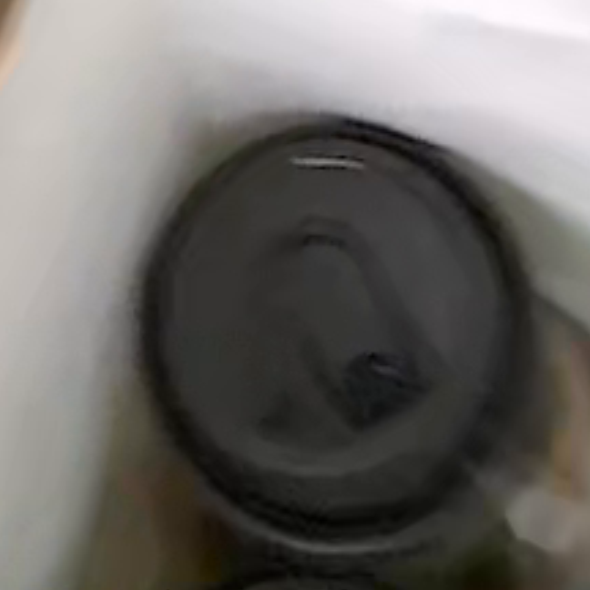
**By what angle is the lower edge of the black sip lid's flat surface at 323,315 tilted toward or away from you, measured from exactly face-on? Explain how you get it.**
Normal (right, down, forward): (-0.08, -0.37, -0.92)
Result: 22 deg toward

